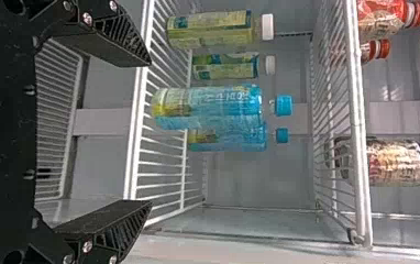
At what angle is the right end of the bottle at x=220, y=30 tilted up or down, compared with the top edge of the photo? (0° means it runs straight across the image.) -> 5 degrees up
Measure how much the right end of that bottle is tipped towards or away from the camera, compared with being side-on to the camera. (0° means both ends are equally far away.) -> 11 degrees towards
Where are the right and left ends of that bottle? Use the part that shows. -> x=273, y=25 and x=167, y=34
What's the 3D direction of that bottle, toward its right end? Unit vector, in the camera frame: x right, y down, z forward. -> (0.97, -0.02, -0.25)
